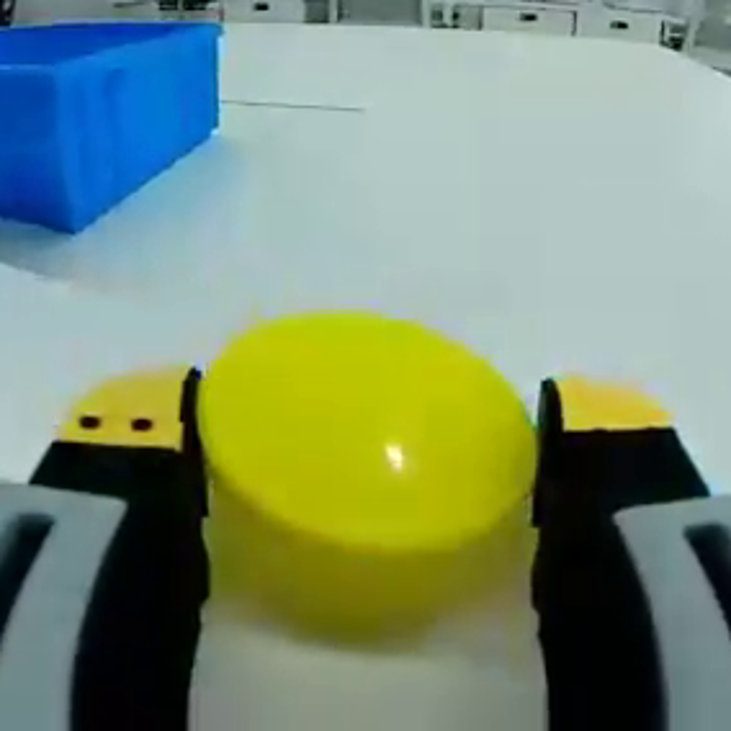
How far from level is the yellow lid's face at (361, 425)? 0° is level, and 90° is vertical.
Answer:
9°
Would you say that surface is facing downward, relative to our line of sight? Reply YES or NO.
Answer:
NO
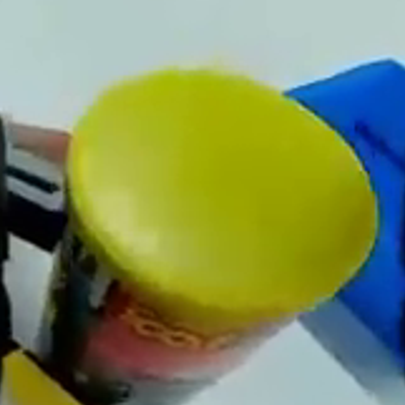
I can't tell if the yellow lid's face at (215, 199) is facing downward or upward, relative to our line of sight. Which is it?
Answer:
upward
